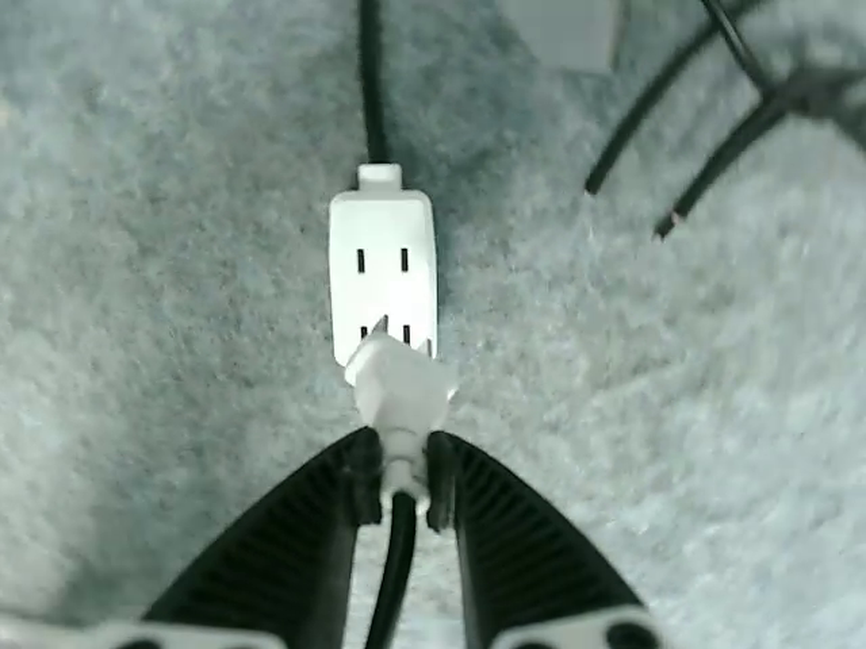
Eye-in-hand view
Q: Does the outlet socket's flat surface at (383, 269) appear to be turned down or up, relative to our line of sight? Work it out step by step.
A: Normal (right, down, forward): (0.06, 0.24, -0.97)
Result: down
